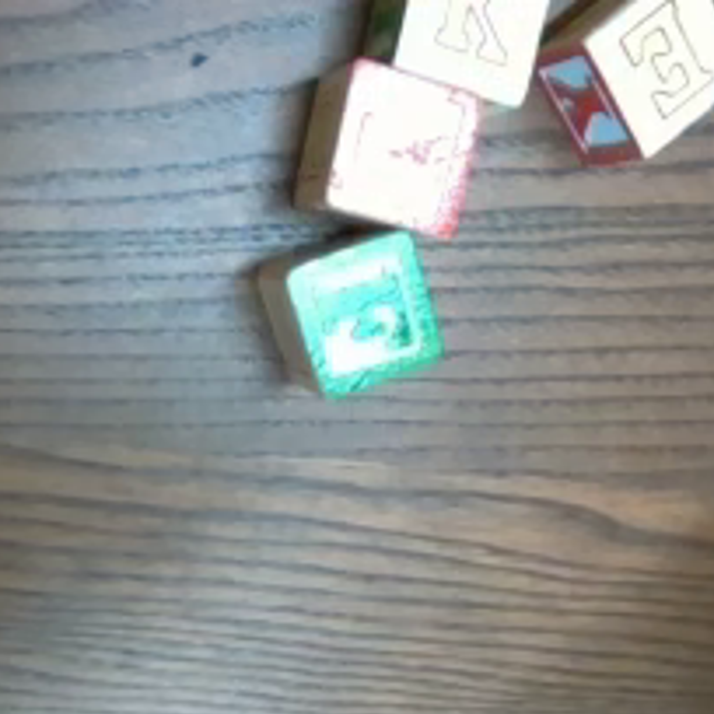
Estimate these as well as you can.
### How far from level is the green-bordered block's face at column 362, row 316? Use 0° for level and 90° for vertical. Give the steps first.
Normal (right, down, forward): x=0.26, y=0.12, z=-0.96
Up: x=0.28, y=0.09, z=-0.96
Result: 2 degrees

